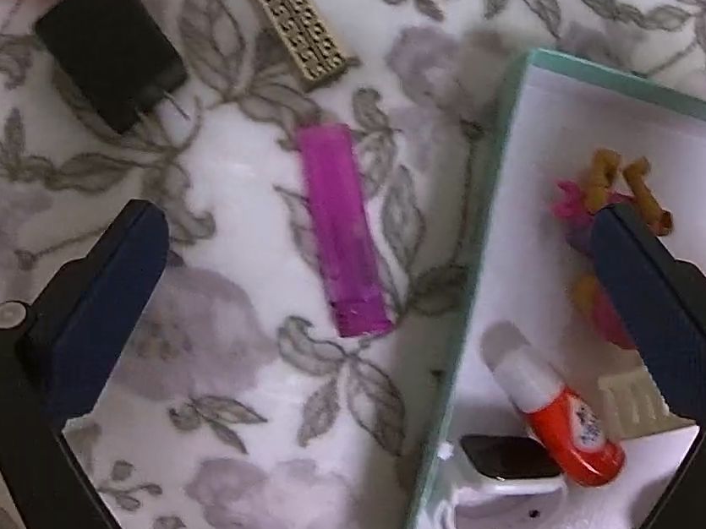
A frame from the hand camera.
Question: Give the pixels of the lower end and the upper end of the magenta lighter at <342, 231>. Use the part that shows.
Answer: <364, 337> and <322, 124>

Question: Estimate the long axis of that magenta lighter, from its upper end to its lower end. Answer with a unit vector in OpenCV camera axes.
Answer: (0.19, 0.98, 0.03)

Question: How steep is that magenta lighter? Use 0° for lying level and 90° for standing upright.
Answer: 0°

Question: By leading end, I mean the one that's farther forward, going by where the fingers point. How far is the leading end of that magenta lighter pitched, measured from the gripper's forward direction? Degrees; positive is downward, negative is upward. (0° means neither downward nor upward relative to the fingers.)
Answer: -54

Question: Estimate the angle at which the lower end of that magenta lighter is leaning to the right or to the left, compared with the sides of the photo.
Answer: to the right by 11°

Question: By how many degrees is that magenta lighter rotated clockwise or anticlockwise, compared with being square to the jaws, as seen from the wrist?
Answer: anticlockwise by 14°

